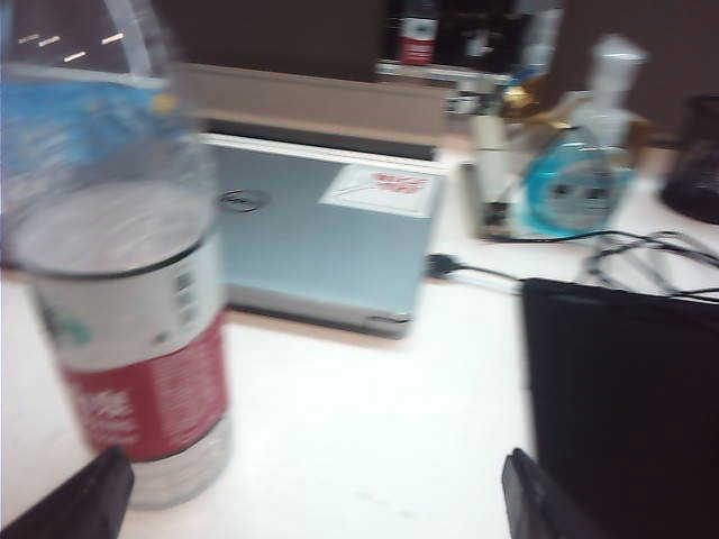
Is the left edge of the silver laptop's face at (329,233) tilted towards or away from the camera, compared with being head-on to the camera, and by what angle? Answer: 2 deg towards the camera.
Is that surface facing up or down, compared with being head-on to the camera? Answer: Up.
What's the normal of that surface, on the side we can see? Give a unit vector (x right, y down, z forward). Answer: x=0.04, y=-0.83, z=-0.56
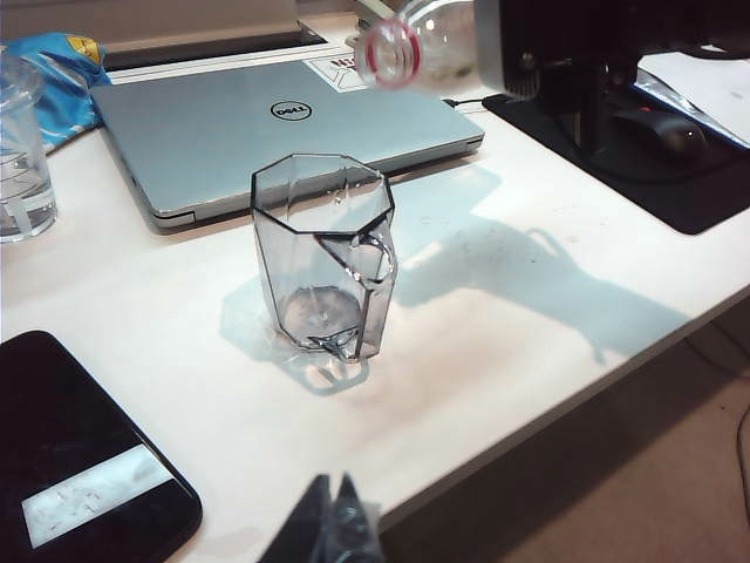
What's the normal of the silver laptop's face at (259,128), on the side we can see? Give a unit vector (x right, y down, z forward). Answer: x=0.09, y=-0.72, z=-0.69
